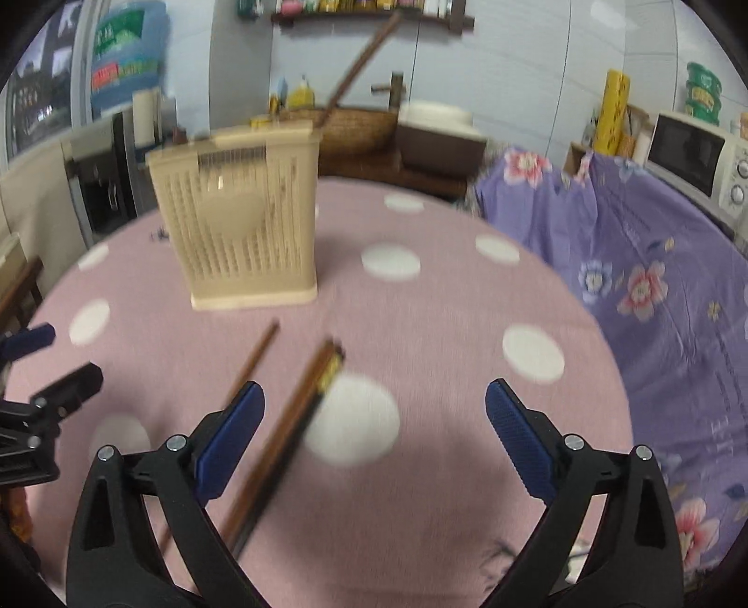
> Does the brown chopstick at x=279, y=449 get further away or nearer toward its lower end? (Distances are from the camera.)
Nearer
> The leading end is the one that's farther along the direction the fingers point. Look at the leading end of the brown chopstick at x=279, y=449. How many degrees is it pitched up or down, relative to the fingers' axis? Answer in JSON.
{"direction": "up", "degrees": 26}
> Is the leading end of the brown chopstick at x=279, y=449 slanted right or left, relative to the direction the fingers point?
Right
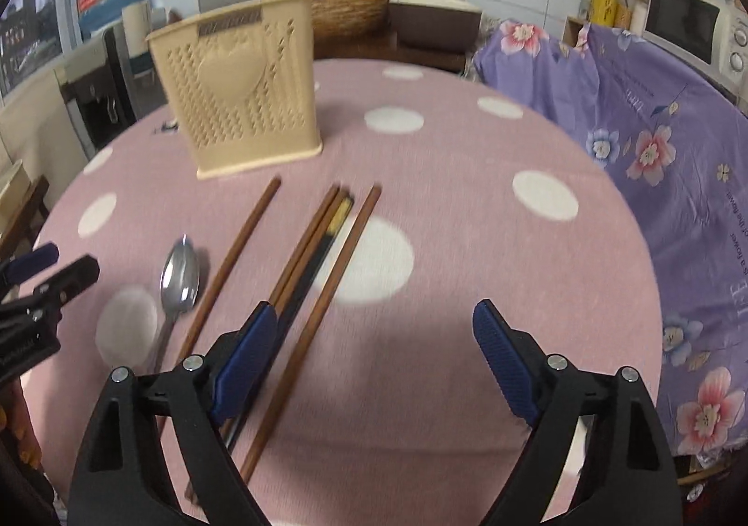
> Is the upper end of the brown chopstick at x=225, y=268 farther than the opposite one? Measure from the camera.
Yep
